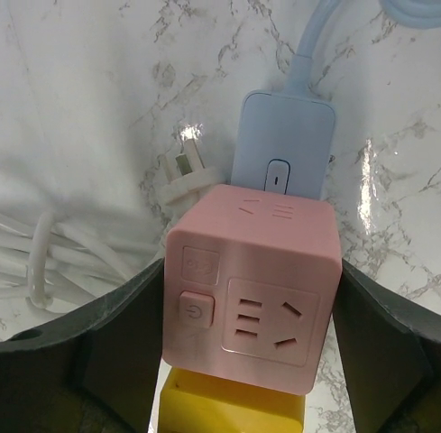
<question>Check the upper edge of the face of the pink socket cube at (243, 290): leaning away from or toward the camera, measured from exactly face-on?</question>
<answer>toward</answer>
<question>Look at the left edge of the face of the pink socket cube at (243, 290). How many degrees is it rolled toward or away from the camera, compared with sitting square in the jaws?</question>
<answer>away by 7 deg</answer>
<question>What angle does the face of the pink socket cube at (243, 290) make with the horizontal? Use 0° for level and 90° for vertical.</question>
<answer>4 deg</answer>
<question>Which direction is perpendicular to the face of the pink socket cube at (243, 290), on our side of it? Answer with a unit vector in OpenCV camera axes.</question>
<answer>[-0.20, 0.26, -0.94]</answer>
